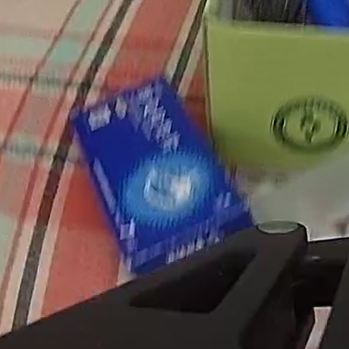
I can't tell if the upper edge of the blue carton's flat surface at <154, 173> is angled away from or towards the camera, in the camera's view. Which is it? Away
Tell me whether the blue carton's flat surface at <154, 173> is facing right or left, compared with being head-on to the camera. Left
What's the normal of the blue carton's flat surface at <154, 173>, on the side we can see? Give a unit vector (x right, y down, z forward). (-0.29, -0.70, -0.65)
